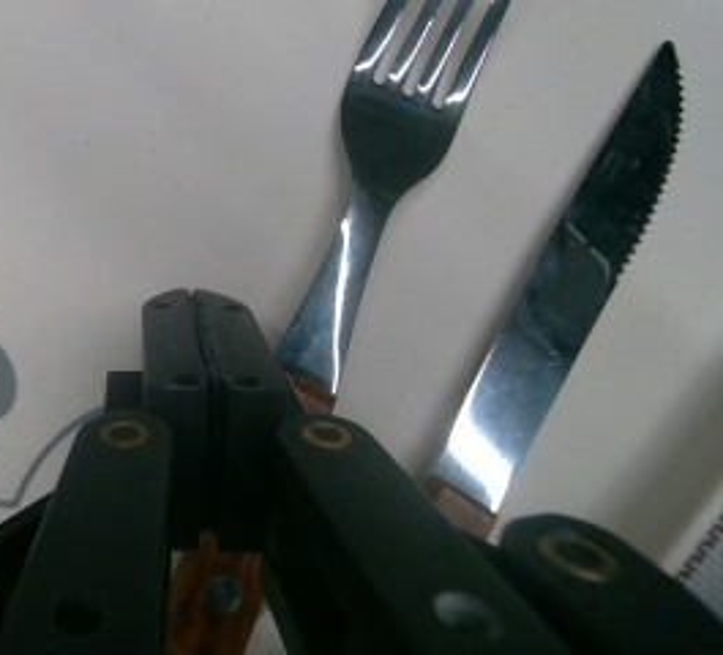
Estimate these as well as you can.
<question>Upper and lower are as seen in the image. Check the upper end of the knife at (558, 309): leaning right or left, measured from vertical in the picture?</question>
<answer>right</answer>
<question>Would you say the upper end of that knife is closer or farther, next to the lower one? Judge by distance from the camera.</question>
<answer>farther</answer>
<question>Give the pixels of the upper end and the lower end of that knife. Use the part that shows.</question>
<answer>(695, 47) and (449, 520)</answer>
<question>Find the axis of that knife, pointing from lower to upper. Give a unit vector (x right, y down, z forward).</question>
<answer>(0.45, -0.82, 0.35)</answer>
